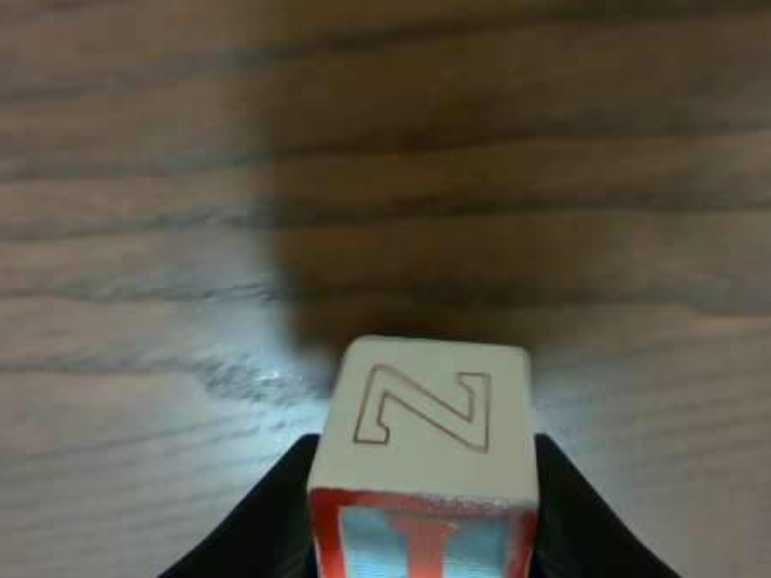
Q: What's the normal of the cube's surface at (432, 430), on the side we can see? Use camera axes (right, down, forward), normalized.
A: [0.00, -0.83, -0.55]
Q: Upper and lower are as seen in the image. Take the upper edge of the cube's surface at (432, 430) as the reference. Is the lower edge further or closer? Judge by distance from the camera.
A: Closer.
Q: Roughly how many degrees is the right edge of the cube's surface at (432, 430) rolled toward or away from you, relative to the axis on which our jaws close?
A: 1° away from me.
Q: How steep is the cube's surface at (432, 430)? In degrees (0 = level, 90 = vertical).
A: 77°.
